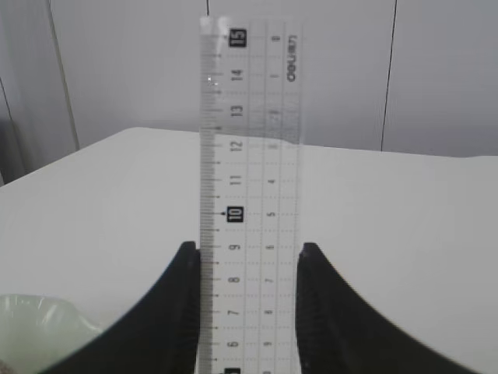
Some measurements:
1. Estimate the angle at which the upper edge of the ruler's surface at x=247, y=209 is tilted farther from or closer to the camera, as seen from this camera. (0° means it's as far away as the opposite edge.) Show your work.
Normal (right, down, forward): x=0.05, y=0.17, z=-0.98
Result: 13 deg closer to the camera
